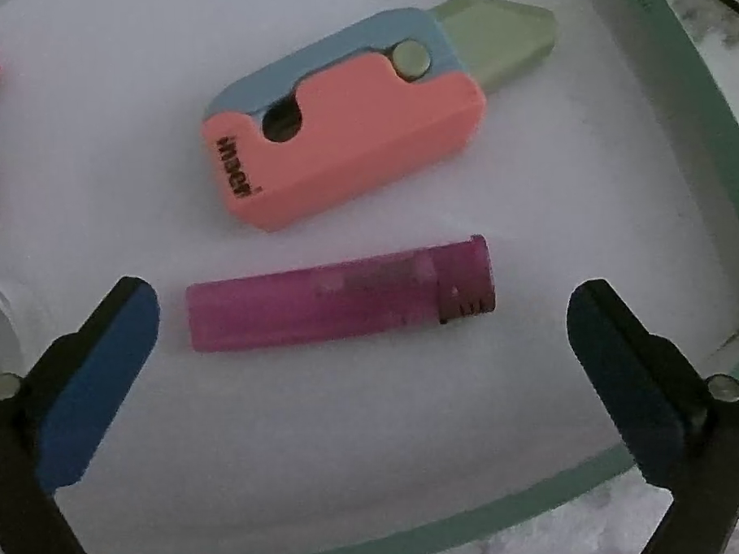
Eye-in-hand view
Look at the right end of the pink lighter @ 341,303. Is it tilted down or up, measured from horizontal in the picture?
up
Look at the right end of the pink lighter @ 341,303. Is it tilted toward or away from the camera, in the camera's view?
toward
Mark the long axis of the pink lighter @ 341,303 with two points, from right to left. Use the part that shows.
494,273 and 187,322
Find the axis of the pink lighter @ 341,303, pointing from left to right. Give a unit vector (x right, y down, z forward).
[0.98, -0.18, -0.08]
